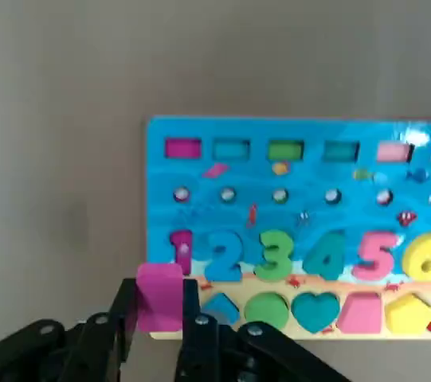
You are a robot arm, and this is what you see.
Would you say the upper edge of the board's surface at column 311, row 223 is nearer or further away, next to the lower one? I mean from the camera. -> Nearer
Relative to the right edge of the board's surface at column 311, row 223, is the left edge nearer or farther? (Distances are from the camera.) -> Nearer
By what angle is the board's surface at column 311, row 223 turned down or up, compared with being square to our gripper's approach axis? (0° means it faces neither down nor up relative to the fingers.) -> 8 deg down
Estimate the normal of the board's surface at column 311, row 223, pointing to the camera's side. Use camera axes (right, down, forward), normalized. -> (0.13, 0.24, -0.96)
